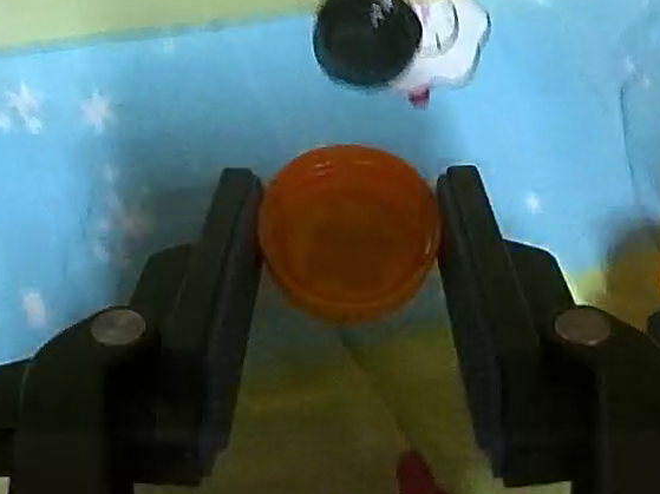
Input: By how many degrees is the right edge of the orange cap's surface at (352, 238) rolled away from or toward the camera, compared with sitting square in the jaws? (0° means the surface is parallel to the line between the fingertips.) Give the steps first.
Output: Normal (right, down, forward): [0.07, -0.24, -0.97]
Line between the fingertips: [1.00, 0.01, -0.02]
Result: 5° away from the camera
